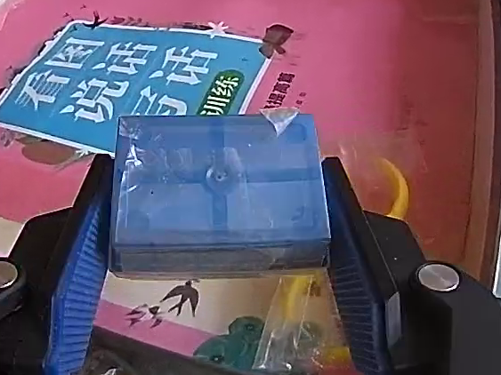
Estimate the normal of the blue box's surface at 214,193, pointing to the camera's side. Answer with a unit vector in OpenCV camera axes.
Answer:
x=0.02, y=-0.39, z=-0.92
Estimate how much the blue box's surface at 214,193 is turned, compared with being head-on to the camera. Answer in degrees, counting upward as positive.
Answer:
23
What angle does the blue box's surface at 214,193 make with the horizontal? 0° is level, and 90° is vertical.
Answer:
15 deg
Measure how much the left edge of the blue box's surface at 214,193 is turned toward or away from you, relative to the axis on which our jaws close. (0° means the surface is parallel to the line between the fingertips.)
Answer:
2 deg away
